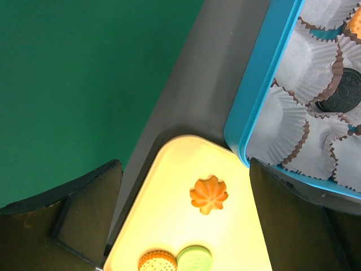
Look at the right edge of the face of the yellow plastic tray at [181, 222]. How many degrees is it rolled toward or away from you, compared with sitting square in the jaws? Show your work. Normal (right, down, forward): [0.06, 0.29, -0.96]
Line between the fingertips: [1.00, 0.00, -0.03]
Result: Away by 5°.
